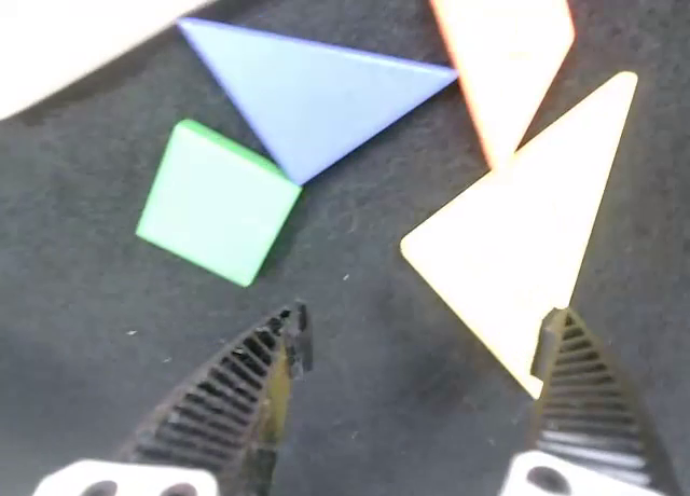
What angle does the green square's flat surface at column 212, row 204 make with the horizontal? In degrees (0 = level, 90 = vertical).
1 deg
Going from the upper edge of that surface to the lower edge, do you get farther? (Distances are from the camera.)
yes
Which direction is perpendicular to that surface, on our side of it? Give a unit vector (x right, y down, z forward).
[-0.02, 0.45, -0.89]
